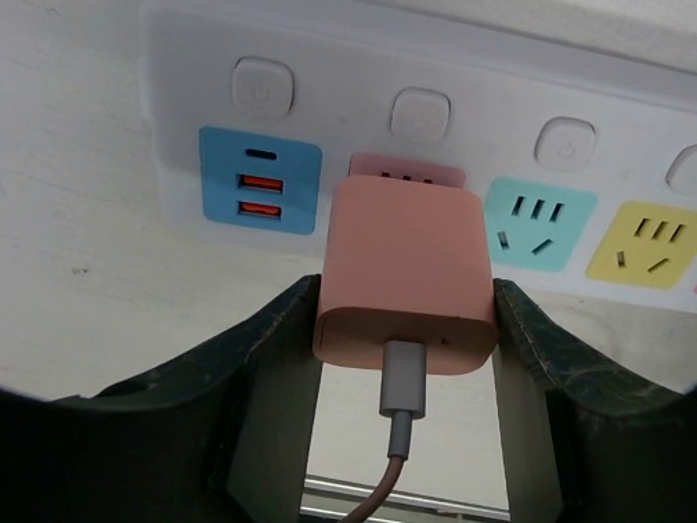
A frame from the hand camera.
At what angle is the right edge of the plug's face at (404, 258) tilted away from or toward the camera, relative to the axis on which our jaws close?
away by 10°
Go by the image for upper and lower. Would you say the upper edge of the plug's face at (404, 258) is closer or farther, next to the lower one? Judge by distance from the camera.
farther
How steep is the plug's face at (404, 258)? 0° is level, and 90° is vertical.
81°
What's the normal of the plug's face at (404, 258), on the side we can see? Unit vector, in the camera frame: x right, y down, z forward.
[0.06, -0.61, -0.79]
